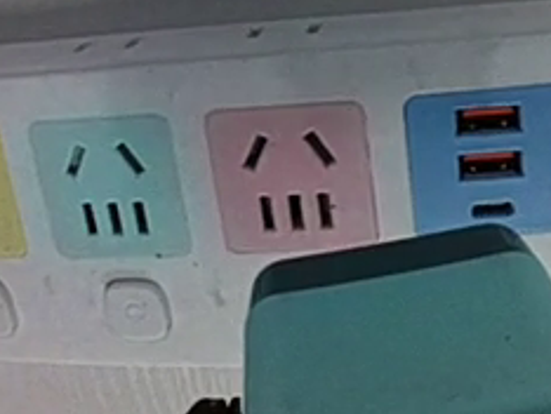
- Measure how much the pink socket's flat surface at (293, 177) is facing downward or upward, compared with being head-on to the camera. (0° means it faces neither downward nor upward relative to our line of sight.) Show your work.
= Normal (right, down, forward): [-0.15, 0.39, -0.91]
Result: 21° downward.
